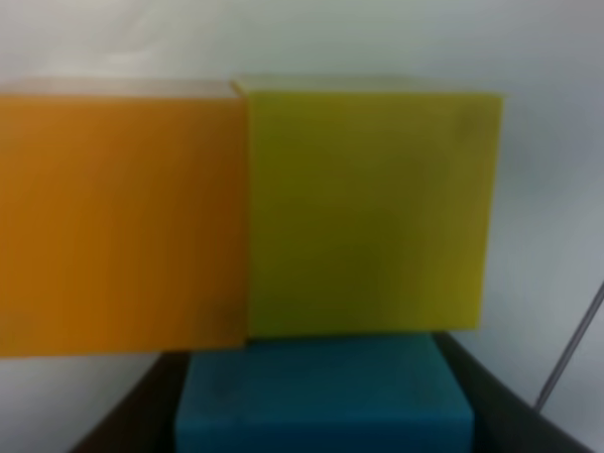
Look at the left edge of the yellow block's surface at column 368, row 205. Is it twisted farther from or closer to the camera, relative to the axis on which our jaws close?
Closer.
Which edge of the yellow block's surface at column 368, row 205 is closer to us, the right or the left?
Left.
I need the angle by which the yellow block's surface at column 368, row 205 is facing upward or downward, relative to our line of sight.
Down by 15°.
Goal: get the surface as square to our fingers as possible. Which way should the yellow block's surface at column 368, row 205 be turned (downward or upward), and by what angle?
Turn it down by 7°.
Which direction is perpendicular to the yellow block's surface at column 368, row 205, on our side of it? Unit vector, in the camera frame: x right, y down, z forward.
x=0.20, y=0.28, z=-0.94
